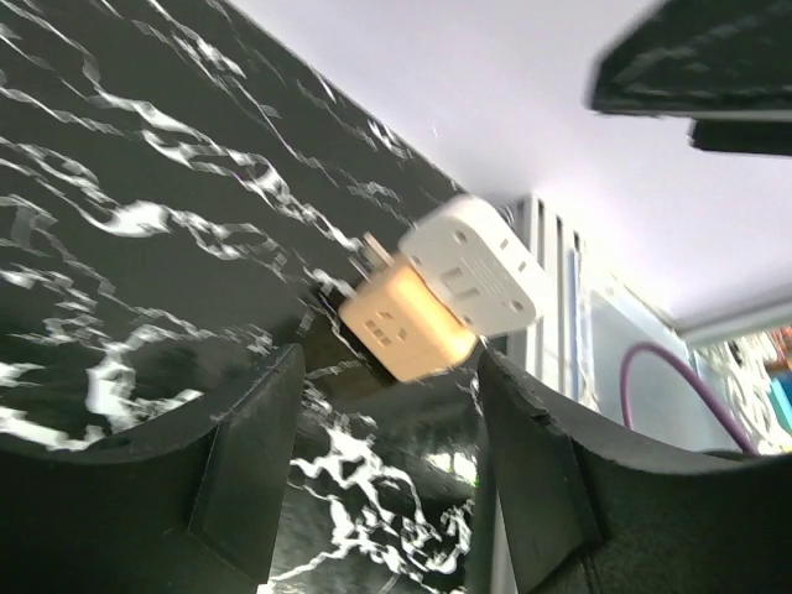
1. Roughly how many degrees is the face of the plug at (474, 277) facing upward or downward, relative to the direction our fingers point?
Downward by 1°
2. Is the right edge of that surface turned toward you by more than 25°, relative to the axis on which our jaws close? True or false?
True
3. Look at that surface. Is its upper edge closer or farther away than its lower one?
Closer
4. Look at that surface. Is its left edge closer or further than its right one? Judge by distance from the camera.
Further
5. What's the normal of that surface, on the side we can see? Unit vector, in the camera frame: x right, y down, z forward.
[-0.57, 0.63, -0.53]
